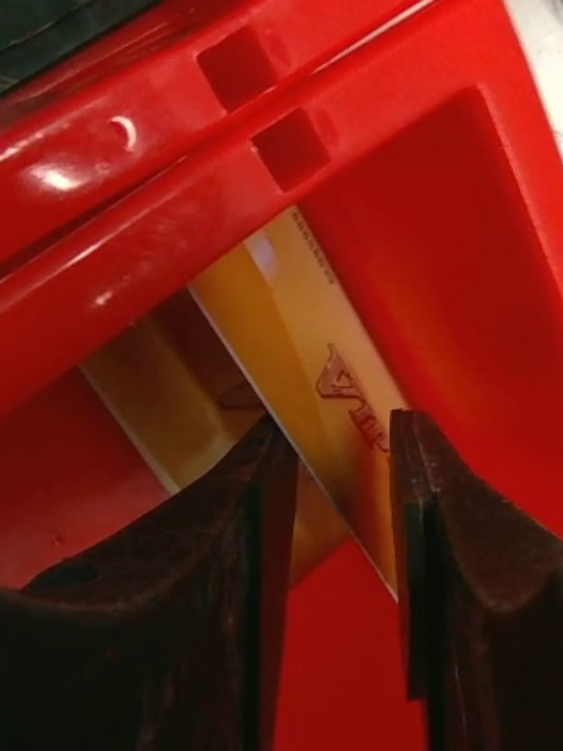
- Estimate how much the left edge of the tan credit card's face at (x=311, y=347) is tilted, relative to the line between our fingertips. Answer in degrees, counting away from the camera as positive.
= -53
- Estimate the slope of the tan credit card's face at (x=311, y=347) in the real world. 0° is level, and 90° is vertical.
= 26 degrees
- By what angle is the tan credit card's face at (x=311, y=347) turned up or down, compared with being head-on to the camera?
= Up by 4 degrees
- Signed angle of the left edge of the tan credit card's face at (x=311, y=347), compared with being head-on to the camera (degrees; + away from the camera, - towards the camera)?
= -48
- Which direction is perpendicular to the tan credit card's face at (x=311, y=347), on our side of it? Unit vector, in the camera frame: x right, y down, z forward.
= x=0.72, y=-0.02, z=-0.69
